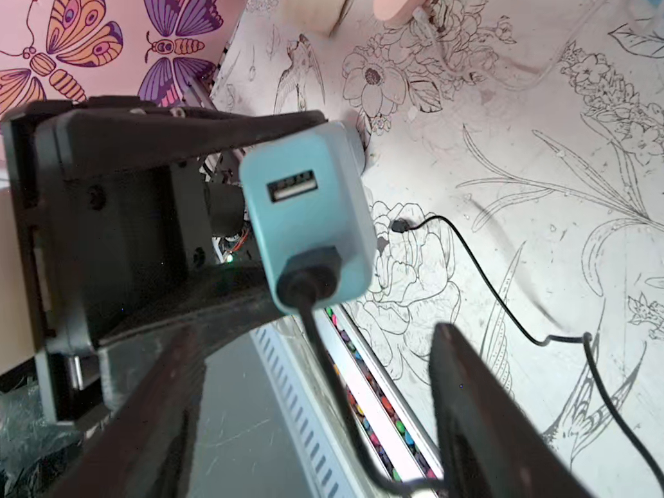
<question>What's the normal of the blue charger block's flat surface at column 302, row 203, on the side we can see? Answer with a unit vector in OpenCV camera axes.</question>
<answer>(-0.11, 0.27, -0.96)</answer>
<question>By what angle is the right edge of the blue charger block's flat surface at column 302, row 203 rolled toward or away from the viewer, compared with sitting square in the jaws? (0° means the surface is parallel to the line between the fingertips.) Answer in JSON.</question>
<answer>{"direction": "toward", "degrees": 8}</answer>
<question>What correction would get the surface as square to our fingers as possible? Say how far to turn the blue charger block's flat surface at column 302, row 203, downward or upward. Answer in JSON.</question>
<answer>{"turn": "down", "degrees": 28}</answer>
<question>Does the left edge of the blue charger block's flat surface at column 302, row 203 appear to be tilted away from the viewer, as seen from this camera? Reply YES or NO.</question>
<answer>YES</answer>
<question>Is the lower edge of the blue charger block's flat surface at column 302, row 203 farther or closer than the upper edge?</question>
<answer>farther</answer>
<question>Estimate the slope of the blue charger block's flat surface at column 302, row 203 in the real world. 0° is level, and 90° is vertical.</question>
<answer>43°</answer>
